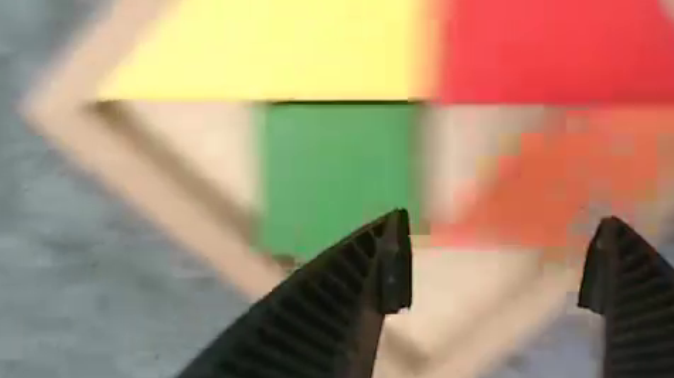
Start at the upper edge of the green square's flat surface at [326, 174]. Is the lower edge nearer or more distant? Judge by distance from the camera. more distant
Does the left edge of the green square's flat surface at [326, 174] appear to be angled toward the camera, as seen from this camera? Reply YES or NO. NO
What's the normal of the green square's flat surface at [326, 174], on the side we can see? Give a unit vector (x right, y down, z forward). (-0.14, 0.38, -0.91)
